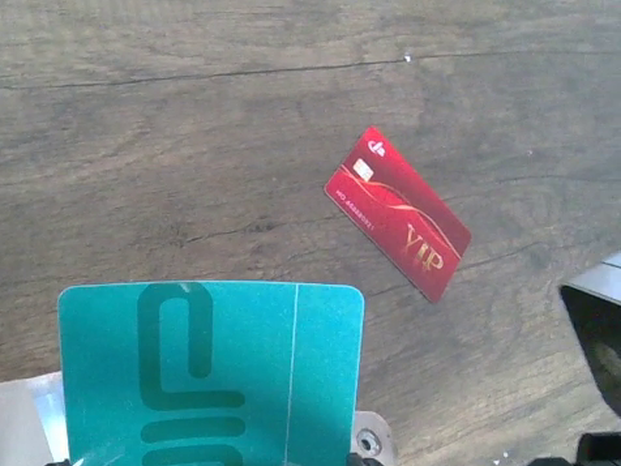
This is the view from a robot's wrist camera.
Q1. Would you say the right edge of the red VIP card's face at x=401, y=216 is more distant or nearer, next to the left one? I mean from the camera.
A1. more distant

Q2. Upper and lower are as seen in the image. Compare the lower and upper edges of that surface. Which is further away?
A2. the upper edge

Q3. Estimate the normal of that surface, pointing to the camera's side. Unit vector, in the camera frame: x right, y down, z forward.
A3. (0.56, -0.29, -0.78)

